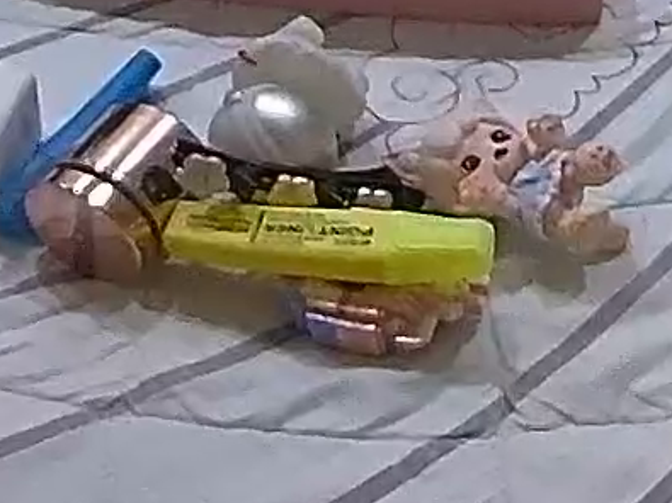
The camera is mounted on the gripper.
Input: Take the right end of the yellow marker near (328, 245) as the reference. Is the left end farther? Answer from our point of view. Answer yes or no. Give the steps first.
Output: Ends: left (163, 226); right (494, 252)
Axis, right to left (right, down, forward): [-0.95, -0.07, 0.32]
Result: yes
